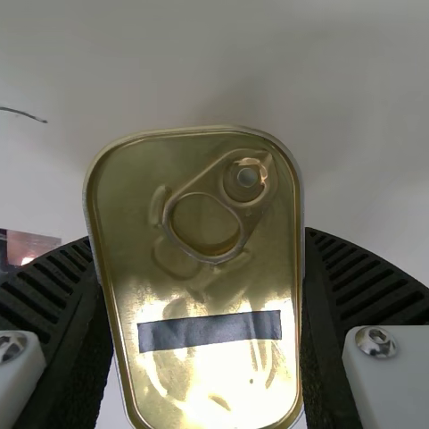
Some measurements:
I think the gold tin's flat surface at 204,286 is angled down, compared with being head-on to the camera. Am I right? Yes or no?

yes

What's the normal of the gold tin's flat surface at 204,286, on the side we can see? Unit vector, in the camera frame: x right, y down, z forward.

x=0.02, y=0.16, z=-0.99

